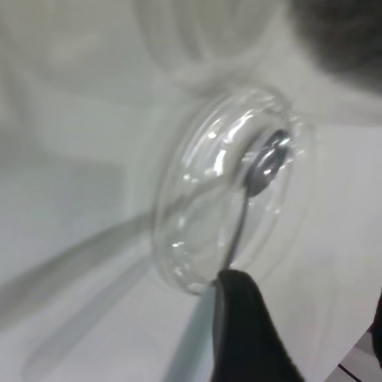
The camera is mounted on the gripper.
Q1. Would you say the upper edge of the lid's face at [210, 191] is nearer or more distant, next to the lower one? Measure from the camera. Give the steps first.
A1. Normal (right, down, forward): [0.79, 0.28, -0.54]
Result: Nearer.

